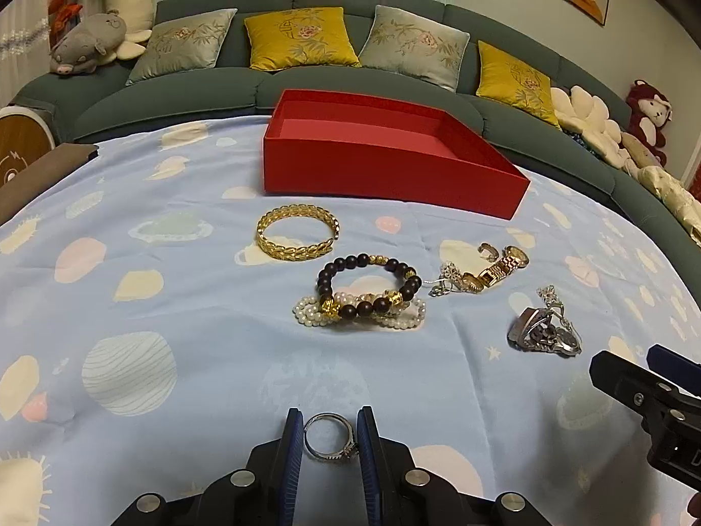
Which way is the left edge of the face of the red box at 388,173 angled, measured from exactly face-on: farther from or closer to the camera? Closer
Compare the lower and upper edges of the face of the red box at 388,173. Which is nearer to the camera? Upper
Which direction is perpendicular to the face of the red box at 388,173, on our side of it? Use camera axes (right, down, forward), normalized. [0.10, 0.68, -0.73]
